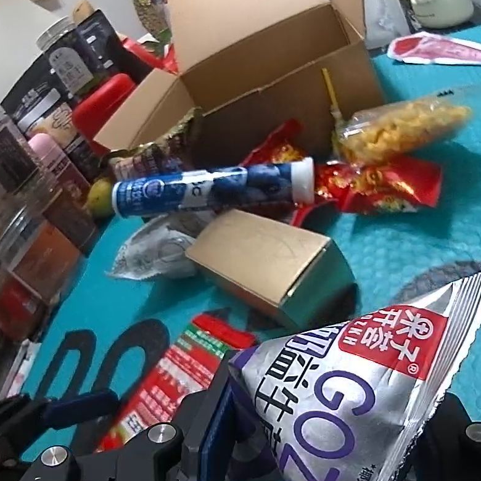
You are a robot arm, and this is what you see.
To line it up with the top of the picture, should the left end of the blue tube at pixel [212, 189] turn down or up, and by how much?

turn it up by 6°

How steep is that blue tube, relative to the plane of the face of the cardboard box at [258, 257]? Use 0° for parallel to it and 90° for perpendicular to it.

23°

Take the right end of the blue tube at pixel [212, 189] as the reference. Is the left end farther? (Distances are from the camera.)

yes

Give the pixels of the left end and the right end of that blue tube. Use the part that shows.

[112, 202] and [314, 181]

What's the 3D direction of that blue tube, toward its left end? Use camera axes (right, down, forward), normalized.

[-0.98, 0.07, 0.20]

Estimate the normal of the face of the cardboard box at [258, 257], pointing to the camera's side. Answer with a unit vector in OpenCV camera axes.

[-0.55, -0.63, -0.55]

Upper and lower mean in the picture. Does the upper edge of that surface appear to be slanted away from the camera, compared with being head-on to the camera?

yes

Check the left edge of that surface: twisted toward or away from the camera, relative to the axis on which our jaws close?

away

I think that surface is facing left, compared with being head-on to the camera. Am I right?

yes

